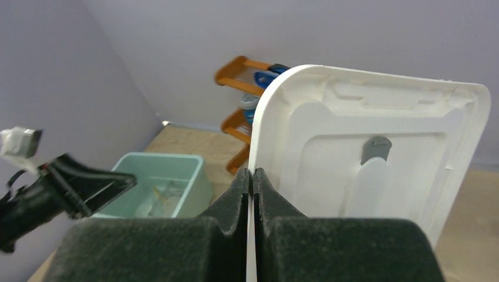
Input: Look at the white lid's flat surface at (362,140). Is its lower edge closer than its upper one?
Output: no
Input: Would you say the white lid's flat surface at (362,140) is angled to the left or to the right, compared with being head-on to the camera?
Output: right
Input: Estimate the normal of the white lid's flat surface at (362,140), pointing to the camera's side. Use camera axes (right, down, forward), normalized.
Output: (0.17, 0.32, -0.93)
